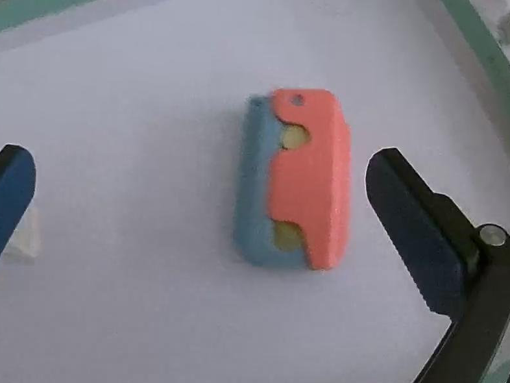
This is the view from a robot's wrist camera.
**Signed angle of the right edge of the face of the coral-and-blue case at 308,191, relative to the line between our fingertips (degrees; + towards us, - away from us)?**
12

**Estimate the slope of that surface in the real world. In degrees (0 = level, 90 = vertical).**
4 deg.

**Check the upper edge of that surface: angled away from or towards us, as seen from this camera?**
Away.

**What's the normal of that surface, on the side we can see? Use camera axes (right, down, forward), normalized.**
[-0.08, -0.17, -0.98]

